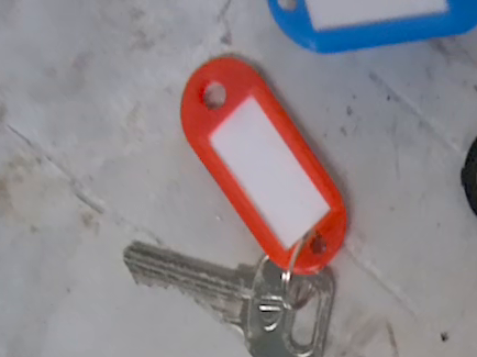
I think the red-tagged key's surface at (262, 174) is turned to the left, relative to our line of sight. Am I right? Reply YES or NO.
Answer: YES
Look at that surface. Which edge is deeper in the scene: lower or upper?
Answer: Upper
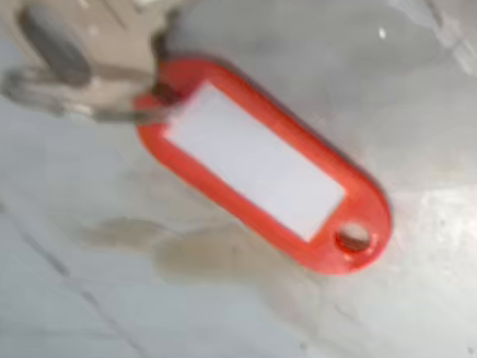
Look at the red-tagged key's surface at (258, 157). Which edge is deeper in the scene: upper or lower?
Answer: Lower
